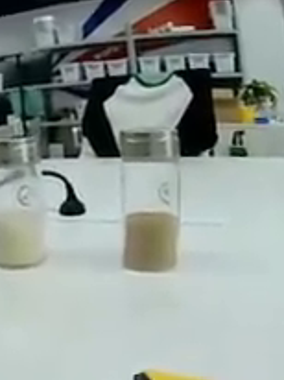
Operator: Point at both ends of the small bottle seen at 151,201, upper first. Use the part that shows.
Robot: 149,130 and 148,272
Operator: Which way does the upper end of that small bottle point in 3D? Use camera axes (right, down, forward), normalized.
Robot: (0.00, -0.98, -0.21)
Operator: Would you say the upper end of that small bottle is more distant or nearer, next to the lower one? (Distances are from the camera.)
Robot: nearer
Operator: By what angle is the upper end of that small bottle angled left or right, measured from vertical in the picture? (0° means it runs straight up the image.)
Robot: 0 deg
